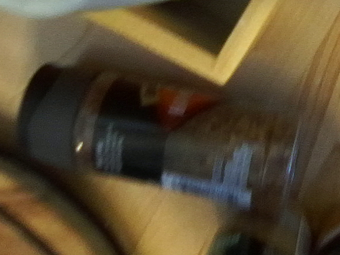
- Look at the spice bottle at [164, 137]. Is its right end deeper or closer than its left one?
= closer
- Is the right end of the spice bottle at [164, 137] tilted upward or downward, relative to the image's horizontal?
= down
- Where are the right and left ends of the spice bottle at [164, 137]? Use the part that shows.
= [298, 171] and [22, 101]
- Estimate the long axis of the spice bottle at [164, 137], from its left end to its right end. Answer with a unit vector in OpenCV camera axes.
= x=0.94, y=0.25, z=-0.22
